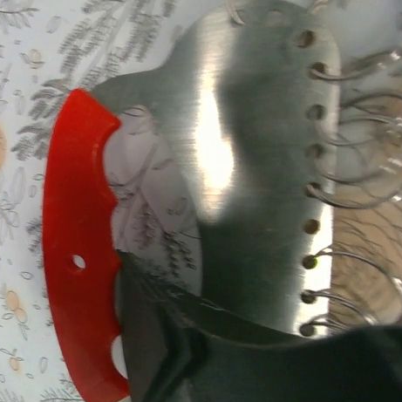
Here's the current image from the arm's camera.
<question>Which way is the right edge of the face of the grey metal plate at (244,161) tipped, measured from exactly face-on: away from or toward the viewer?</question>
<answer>toward the viewer</answer>
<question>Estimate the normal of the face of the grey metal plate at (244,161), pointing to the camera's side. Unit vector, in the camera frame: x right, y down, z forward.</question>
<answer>x=-0.42, y=0.15, z=-0.90</answer>
